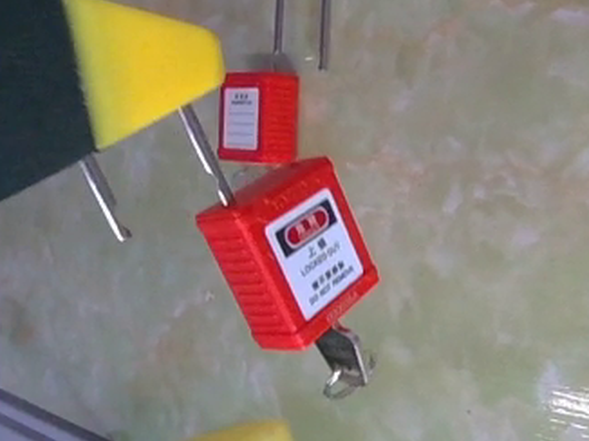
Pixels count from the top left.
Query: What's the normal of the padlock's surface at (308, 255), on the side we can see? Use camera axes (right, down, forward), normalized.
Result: x=0.65, y=-0.06, z=-0.76
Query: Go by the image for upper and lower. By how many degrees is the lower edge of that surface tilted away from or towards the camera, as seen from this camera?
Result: 2 degrees towards the camera.
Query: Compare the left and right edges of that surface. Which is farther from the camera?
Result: The right edge.
